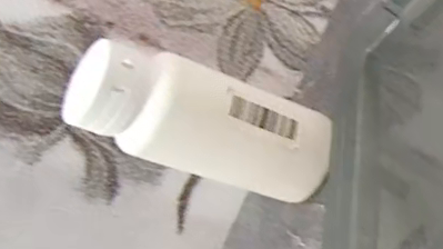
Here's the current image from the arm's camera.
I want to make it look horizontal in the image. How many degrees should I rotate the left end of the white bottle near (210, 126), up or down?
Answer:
Turn it down by 20°.
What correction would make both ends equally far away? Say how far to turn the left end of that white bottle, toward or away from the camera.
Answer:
Turn it away from the camera by 17°.
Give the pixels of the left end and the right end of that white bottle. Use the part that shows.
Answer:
(71, 74) and (328, 169)
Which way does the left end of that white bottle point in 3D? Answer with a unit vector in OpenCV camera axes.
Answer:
[-0.88, -0.36, -0.30]
